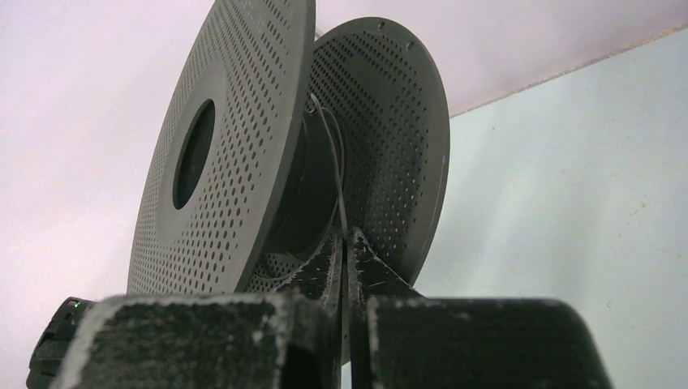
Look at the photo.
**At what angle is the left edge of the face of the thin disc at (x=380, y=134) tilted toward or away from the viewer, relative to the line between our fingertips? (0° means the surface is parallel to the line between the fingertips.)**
away by 50 degrees

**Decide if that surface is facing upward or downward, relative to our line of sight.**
up

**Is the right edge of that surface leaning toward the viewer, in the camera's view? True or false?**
true

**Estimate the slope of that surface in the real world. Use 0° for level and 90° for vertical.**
23 degrees

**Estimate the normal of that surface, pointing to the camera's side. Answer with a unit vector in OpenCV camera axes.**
(-0.77, -0.22, -0.60)

